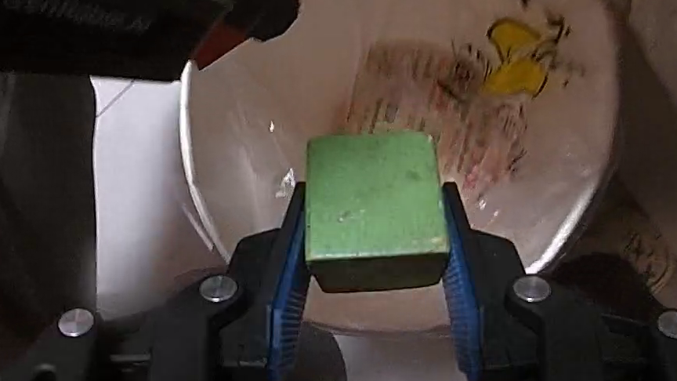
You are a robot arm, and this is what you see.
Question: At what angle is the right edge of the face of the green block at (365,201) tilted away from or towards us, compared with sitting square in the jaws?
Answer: Away from us by 1°.

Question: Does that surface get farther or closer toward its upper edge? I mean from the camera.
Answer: Farther.

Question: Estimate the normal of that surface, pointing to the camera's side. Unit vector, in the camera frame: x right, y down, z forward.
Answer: (-0.04, -0.47, -0.88)

